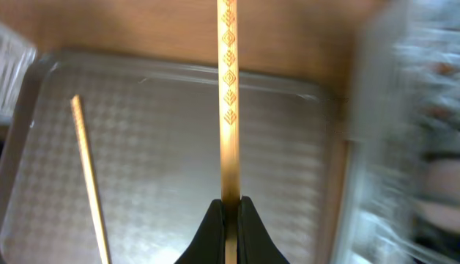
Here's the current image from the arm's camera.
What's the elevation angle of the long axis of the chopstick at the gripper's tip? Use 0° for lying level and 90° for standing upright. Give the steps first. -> Ends: lower (232, 263); upper (226, 0)
Axis, upper to lower (right, down, forward): x=0.02, y=1.00, z=0.01
Up: x=-0.03, y=-0.15, z=-0.99
Result: 9 degrees.
